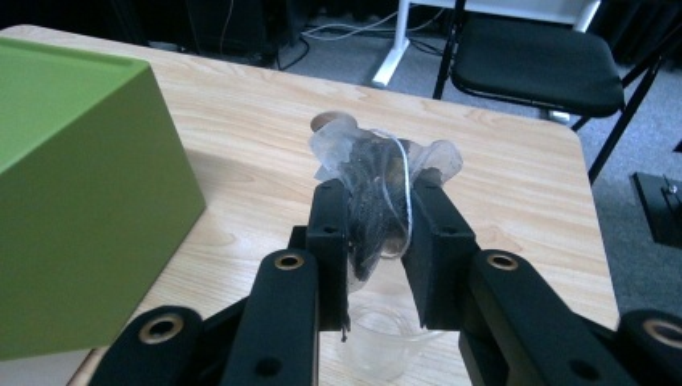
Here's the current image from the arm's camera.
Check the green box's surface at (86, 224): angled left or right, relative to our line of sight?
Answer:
Right
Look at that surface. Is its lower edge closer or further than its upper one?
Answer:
Further
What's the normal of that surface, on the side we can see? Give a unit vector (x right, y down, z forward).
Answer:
[0.97, 0.20, -0.17]
